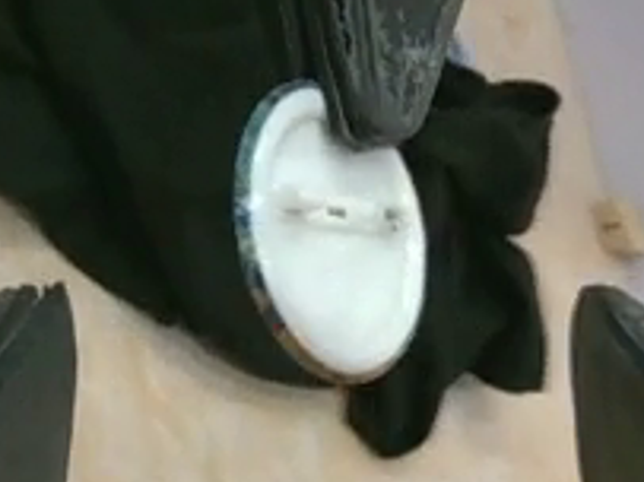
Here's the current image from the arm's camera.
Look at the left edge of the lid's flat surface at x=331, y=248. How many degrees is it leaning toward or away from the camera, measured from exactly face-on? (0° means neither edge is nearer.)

Toward by 48 degrees.

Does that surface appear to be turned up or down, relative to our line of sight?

Up.

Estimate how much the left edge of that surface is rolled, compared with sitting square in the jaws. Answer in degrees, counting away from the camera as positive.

-47

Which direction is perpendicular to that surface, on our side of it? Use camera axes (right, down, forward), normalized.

[0.72, -0.18, -0.67]

